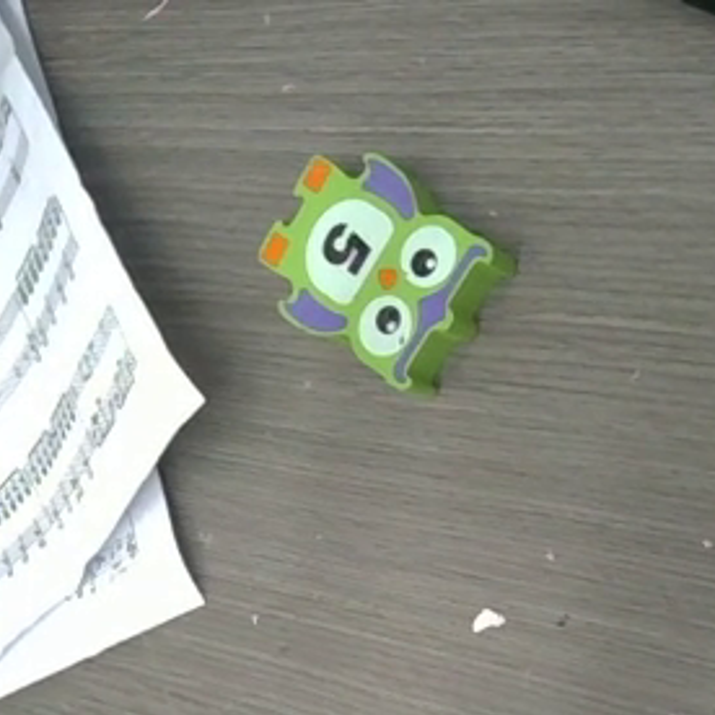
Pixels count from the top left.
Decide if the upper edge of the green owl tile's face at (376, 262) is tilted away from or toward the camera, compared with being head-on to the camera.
away from the camera
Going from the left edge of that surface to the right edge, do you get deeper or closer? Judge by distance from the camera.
closer
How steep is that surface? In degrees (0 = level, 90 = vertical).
1 deg
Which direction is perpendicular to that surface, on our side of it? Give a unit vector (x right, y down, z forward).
x=-0.48, y=-0.16, z=-0.86
